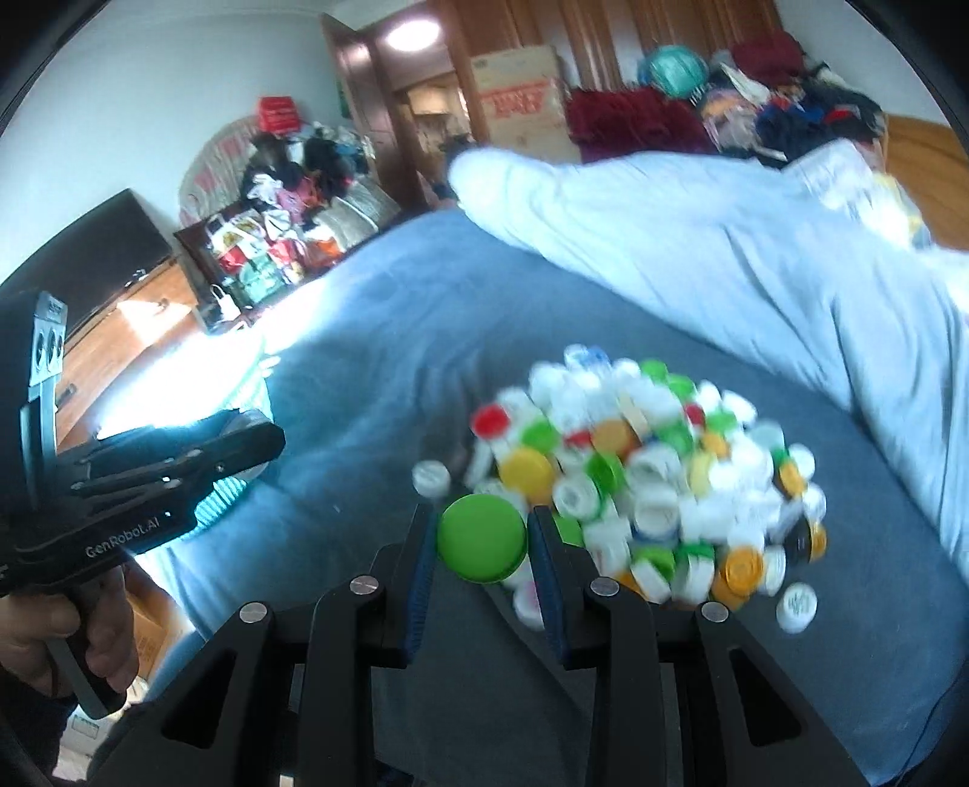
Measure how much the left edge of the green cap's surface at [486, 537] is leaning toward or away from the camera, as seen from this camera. away by 1 deg
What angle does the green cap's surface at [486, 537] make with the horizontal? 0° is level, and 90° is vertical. 19 deg
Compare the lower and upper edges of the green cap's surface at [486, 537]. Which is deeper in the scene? upper
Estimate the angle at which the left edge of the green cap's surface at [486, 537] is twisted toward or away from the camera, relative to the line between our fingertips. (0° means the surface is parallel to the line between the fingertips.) away by 3 deg
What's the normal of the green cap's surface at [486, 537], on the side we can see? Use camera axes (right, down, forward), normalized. [-0.02, -0.57, -0.82]
